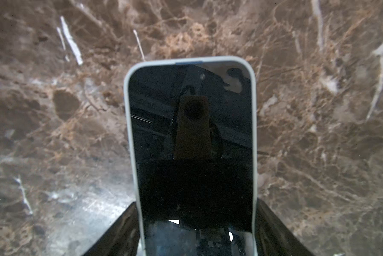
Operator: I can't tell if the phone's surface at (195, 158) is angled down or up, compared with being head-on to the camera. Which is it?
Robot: Down.
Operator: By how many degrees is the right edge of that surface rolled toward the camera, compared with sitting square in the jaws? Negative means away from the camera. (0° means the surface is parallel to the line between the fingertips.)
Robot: -2
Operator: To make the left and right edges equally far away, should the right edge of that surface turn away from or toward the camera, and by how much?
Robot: Turn it toward the camera by 1°.
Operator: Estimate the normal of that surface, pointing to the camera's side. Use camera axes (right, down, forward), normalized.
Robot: x=0.00, y=0.08, z=-1.00
